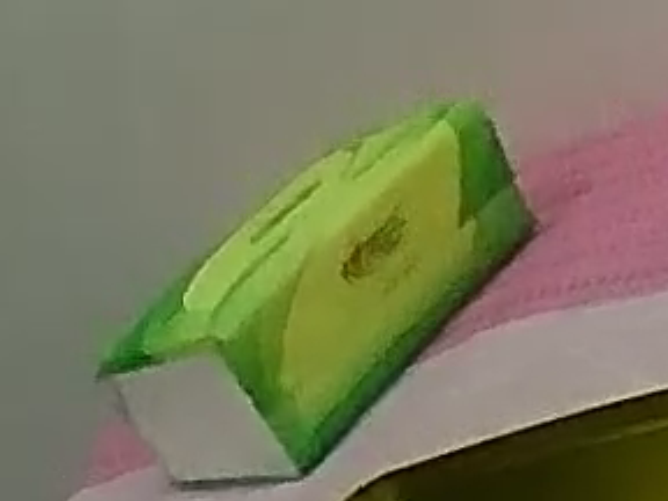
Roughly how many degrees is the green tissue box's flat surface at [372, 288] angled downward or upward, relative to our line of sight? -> Upward by 8°.
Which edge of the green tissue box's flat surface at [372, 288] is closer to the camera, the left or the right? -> The left edge.
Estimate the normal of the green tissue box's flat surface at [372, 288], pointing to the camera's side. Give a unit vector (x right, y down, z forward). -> (0.54, -0.14, -0.83)
